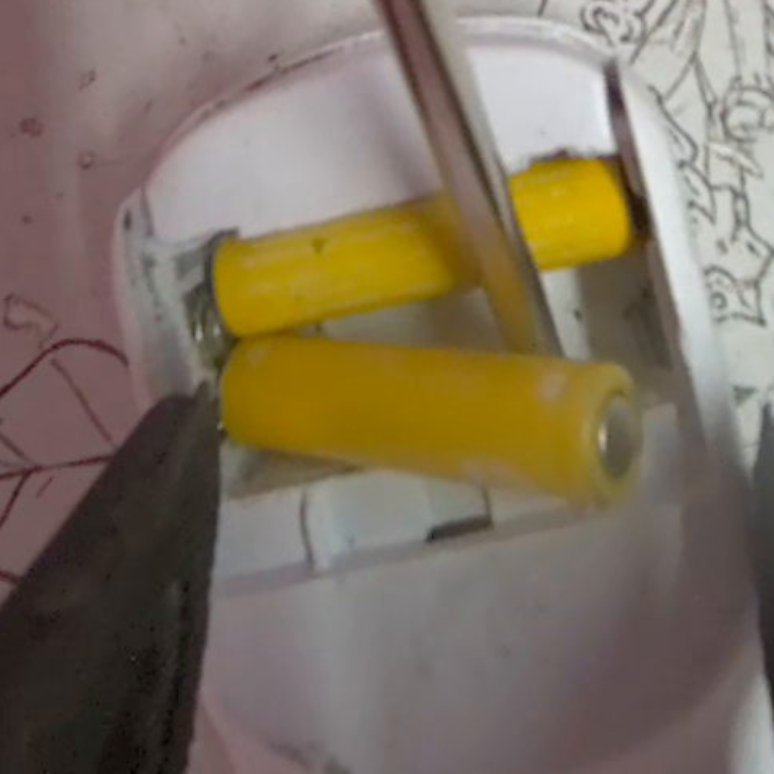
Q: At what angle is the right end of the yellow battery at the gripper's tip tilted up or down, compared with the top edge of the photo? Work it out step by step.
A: Ends: right 641,442; left 221,383
Result: Down by 8 degrees
